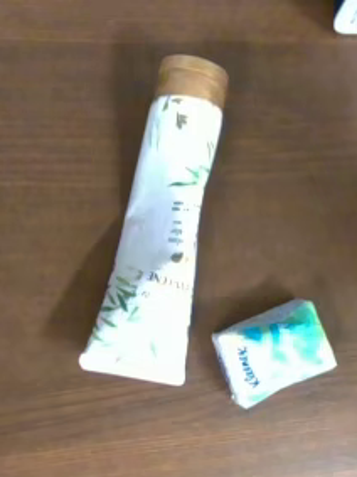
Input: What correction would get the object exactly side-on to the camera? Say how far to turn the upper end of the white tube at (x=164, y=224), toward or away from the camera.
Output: turn it toward the camera by 7 degrees
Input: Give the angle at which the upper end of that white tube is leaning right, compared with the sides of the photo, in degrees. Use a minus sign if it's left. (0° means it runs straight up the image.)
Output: 11
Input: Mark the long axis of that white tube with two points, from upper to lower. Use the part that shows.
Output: (x=196, y=57) and (x=134, y=379)
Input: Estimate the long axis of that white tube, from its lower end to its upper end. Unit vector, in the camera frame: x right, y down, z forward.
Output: [0.19, -0.98, 0.10]
